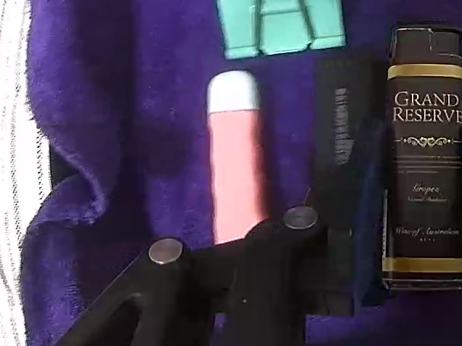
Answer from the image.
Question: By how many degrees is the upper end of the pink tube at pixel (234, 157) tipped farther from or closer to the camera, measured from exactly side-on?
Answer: 12 degrees farther from the camera

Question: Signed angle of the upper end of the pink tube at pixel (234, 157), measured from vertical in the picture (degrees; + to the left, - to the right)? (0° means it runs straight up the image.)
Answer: 2

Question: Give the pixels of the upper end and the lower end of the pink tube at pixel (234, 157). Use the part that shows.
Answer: (234, 70) and (239, 243)

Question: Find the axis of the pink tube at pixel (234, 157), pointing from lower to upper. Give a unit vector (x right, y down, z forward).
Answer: (-0.01, -0.99, 0.17)

